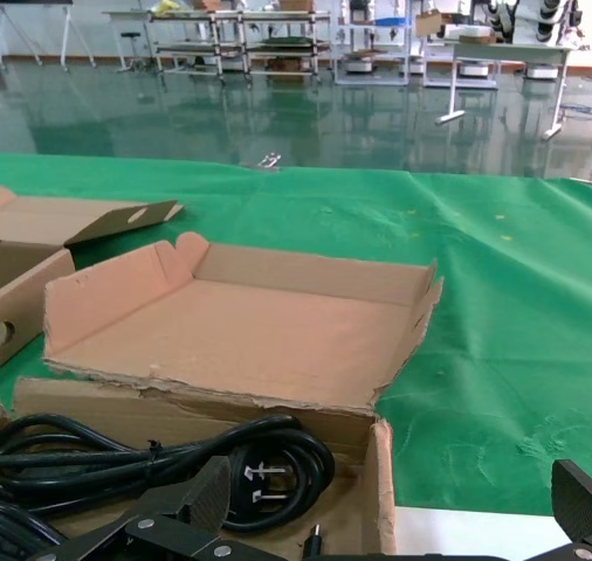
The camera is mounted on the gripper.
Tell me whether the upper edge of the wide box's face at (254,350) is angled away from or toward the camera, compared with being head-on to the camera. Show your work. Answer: Normal (right, down, forward): [-0.02, -0.93, -0.36]
Result: Away from the camera.
